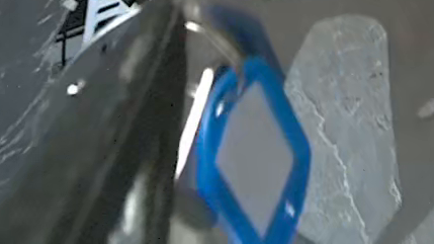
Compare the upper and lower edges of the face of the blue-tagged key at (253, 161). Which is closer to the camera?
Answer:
Upper
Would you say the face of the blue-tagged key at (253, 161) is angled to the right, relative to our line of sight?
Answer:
Yep
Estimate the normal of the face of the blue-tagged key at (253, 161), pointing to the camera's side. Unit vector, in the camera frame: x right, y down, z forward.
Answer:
(0.58, 0.33, -0.74)
